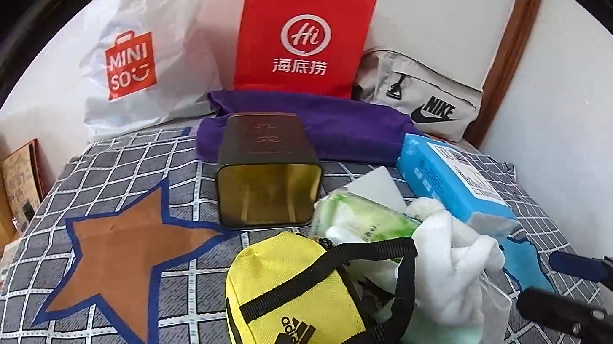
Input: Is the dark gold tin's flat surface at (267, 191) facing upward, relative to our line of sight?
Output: no
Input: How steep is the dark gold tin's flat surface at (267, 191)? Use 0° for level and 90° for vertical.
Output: 90°
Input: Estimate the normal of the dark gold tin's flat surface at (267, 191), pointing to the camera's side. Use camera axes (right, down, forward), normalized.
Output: (0.17, 0.53, -0.83)
